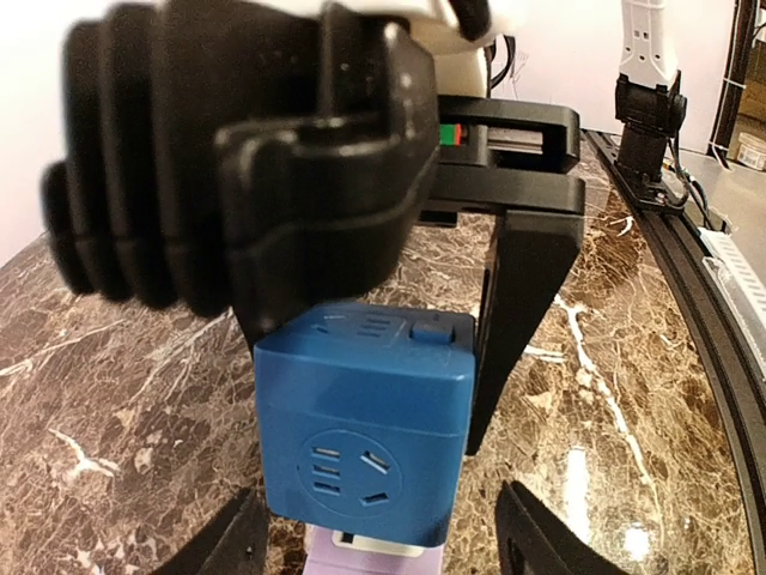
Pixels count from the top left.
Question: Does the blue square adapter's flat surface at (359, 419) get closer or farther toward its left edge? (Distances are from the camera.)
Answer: Farther

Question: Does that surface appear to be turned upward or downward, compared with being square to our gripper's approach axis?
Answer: Upward

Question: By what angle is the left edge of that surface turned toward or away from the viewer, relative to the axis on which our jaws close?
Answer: Away from the viewer by 13°

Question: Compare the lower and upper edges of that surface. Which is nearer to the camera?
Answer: The upper edge

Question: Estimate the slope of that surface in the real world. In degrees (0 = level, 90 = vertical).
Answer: 62°

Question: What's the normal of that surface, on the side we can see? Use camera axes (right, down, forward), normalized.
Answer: x=-0.21, y=0.18, z=-0.96

